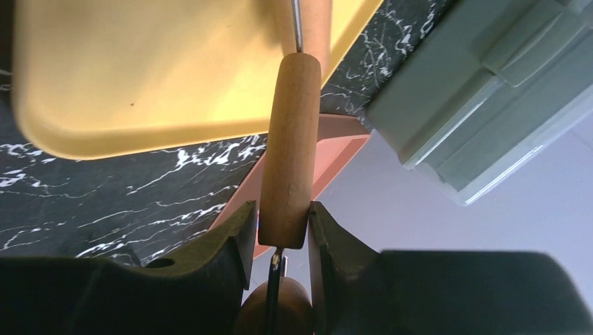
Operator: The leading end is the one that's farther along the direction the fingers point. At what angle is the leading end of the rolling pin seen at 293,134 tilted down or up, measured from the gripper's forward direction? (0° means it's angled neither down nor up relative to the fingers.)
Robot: 25° up.
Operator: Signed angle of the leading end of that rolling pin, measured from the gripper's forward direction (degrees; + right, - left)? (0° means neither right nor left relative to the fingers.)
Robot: 7
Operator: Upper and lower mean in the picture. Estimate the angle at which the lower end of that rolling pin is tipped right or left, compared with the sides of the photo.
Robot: 7° left.
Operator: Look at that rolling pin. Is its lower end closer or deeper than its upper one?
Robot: Closer.
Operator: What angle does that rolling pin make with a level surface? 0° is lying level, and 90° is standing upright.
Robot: 43°.
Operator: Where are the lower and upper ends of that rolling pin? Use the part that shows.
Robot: 279,248 and 308,11
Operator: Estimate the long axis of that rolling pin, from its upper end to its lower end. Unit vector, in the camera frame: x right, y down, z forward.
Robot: (-0.11, 0.96, -0.28)
